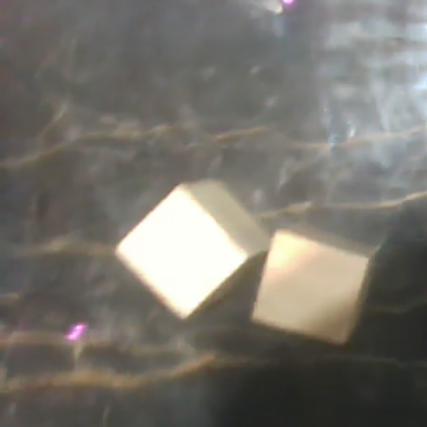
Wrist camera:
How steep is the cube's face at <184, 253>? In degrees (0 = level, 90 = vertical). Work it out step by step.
Normal (right, down, forward): x=-0.34, y=0.08, z=-0.94
Up: x=-0.34, y=0.09, z=-0.94
Result: 1 deg
